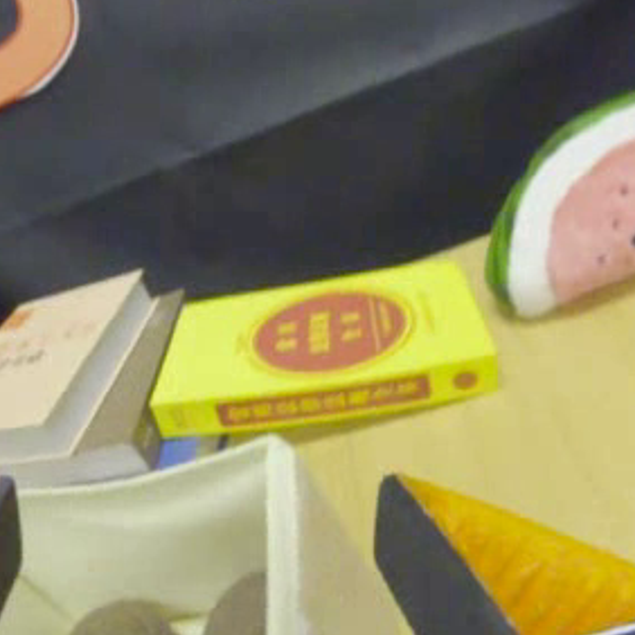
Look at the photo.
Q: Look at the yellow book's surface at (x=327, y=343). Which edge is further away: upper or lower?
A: Upper
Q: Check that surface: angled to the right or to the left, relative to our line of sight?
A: Left
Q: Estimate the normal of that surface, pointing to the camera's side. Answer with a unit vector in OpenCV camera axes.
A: x=-0.19, y=-0.81, z=-0.56
